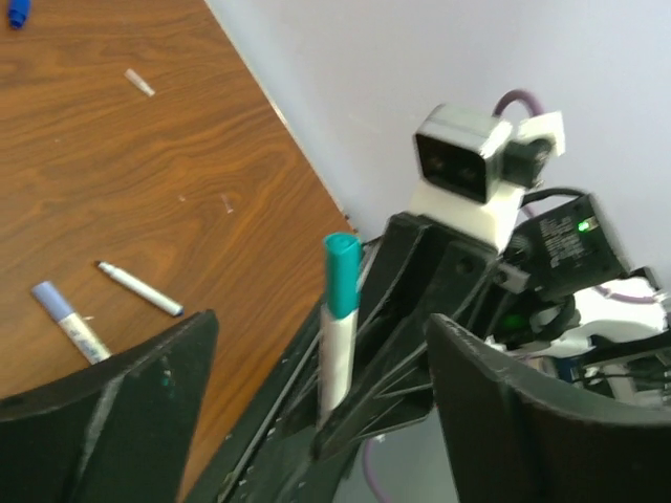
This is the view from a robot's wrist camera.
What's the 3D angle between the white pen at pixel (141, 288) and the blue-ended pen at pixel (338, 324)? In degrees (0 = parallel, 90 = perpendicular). 42°
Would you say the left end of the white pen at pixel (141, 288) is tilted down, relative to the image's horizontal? no
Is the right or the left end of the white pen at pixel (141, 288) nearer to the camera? left
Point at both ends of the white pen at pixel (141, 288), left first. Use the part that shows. (96, 261) and (182, 313)
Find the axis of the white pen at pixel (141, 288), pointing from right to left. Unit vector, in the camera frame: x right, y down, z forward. (-0.64, -0.58, -0.50)
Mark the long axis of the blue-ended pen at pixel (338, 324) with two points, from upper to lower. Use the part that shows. (344, 233) and (333, 421)
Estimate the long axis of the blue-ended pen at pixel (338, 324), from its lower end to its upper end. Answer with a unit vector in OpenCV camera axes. (0.04, -0.82, -0.57)
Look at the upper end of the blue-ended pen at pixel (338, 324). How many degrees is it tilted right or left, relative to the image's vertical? 3° right
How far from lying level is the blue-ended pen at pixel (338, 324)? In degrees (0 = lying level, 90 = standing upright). 39°
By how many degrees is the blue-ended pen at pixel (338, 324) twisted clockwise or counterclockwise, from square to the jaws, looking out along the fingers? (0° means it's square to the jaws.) 2° clockwise
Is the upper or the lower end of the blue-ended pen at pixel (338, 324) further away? lower
